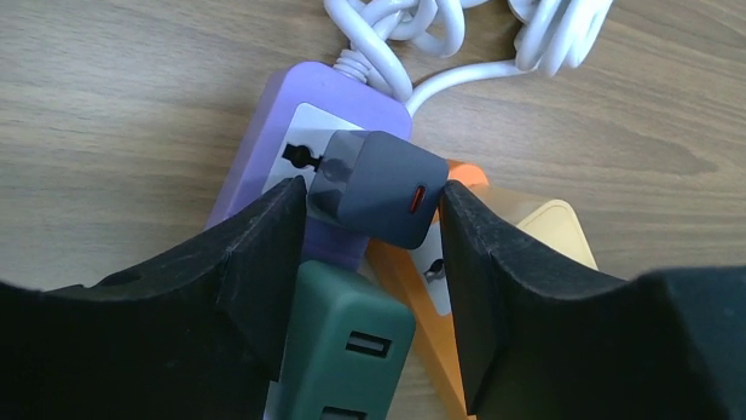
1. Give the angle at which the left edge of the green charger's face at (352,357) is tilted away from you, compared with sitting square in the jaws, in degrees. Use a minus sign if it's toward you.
-23
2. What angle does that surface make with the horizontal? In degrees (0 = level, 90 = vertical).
0 deg.
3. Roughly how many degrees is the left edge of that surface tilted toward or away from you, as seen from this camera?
Toward by 21 deg.
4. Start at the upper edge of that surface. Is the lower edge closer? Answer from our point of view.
No.
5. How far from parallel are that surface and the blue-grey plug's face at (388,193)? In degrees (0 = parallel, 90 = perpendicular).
2 deg.
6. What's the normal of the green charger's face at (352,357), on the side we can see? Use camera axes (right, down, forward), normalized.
(0.35, 0.18, -0.92)
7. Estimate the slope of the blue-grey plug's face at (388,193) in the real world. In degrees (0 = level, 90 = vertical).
3 deg.
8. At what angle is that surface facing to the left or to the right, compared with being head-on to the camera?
Right by 23 deg.
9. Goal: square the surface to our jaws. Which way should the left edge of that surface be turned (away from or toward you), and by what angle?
Turn it away from me by 23 deg.
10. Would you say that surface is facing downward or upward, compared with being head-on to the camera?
Down.
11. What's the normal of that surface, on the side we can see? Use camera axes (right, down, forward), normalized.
(0.35, 0.22, -0.91)
